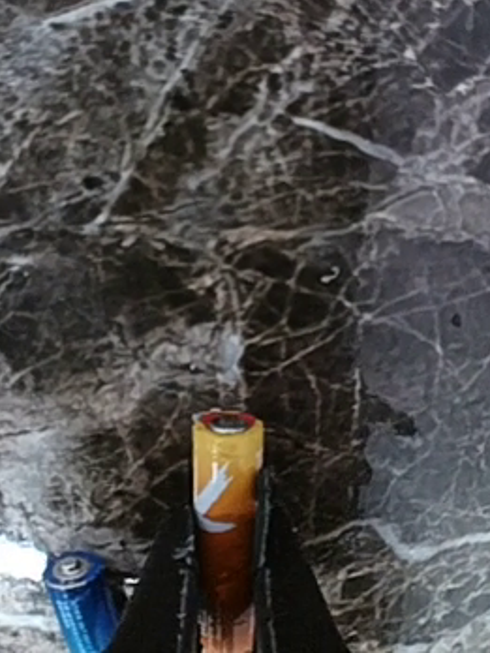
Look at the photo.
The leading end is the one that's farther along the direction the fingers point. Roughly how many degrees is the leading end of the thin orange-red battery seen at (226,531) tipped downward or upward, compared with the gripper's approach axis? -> Up by 64°.
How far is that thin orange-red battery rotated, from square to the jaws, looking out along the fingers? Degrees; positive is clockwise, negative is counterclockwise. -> 0
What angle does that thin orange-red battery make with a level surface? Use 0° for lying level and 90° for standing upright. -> 5°.
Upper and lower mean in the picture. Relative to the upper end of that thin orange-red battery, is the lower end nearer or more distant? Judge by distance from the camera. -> More distant.
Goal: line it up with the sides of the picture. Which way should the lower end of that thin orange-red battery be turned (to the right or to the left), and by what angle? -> 0°.
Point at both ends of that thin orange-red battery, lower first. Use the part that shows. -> (227,650) and (226,412)
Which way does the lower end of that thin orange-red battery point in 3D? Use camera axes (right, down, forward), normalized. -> x=0.00, y=0.98, z=0.18
